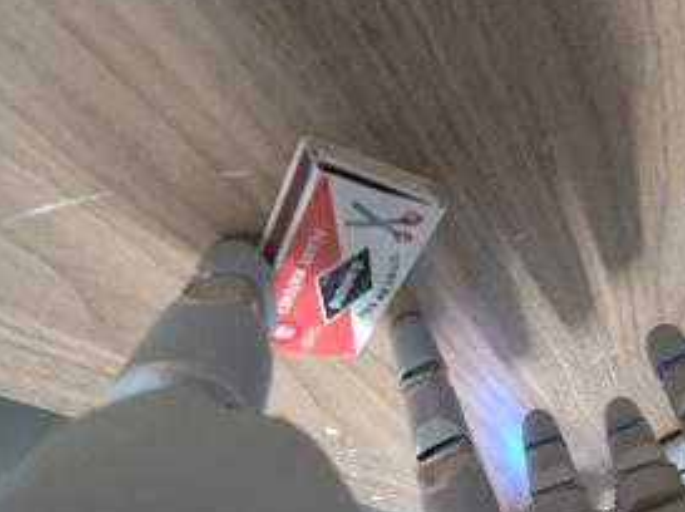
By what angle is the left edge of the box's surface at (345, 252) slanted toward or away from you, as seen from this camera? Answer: 13° toward.
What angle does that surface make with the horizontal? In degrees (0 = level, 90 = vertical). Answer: 16°.
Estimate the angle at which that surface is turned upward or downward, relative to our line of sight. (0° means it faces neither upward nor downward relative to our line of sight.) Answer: 27° down.
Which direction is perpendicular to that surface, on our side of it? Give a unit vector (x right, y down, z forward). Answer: x=0.20, y=0.45, z=-0.87
